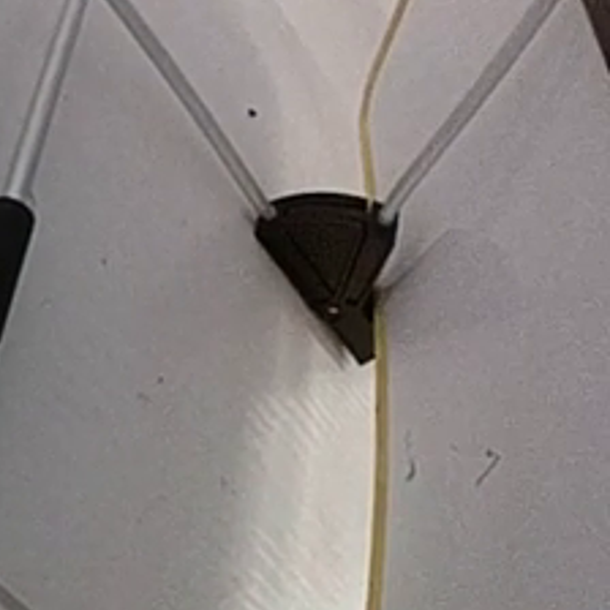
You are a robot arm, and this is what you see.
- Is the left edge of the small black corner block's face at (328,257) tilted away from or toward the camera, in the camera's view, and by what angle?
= 11° away.
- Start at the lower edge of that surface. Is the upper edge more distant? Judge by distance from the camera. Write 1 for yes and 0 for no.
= 0
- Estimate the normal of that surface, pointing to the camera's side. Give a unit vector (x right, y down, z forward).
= (-0.16, 0.74, -0.65)
